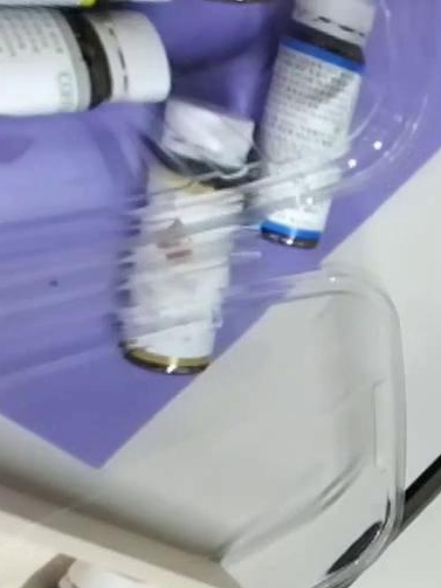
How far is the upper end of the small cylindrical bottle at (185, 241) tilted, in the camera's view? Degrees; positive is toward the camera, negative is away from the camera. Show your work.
Ends: upper (208, 106); lower (162, 372)
Axis, lower to upper (right, down, forward): x=0.19, y=-0.94, z=-0.30
Result: 15
